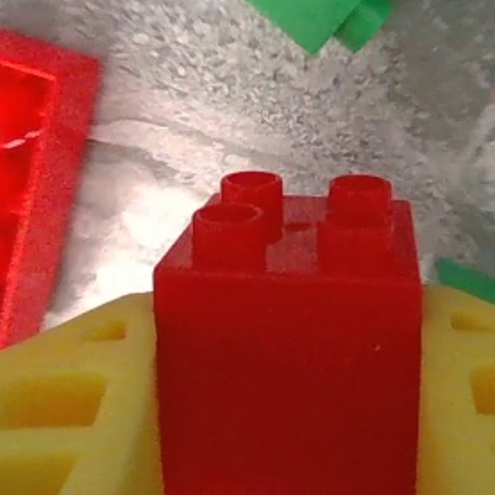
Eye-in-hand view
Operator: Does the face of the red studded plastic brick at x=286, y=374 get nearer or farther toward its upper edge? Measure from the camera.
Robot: nearer
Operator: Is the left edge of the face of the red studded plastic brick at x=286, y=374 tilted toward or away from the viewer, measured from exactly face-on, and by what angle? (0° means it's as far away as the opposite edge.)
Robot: away from the viewer by 9 degrees
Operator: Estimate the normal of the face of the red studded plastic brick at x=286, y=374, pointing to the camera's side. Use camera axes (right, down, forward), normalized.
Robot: (-0.17, 0.46, -0.87)
